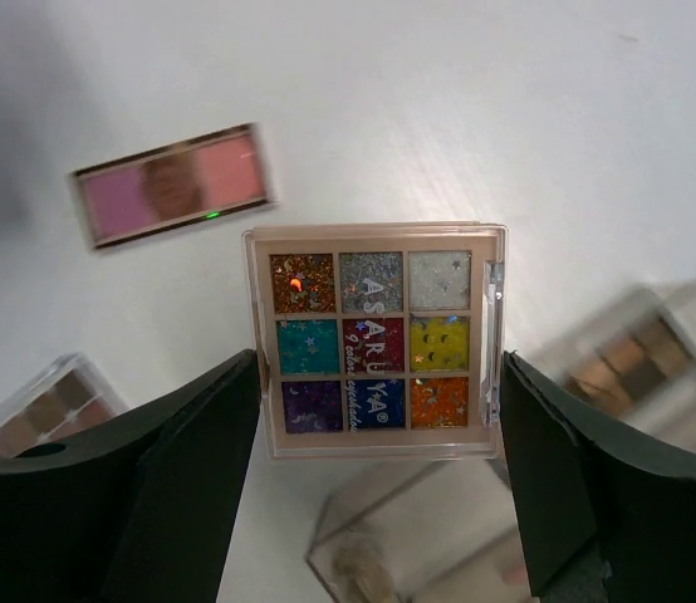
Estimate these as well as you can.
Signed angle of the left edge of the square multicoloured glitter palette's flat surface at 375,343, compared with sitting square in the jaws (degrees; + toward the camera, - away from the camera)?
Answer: 3
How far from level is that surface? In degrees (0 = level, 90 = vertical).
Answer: 15°
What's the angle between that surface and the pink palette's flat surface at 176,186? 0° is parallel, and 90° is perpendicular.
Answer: 16°
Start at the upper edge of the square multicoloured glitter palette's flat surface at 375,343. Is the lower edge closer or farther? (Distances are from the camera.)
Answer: Farther
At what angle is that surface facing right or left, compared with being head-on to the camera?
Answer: Left by 1°
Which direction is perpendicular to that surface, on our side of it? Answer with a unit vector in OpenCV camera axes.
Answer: (-0.06, 0.28, -0.96)
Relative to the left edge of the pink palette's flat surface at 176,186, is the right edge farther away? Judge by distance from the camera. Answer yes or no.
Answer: No
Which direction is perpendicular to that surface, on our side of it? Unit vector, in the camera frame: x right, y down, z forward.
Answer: (-0.10, 0.01, -1.00)
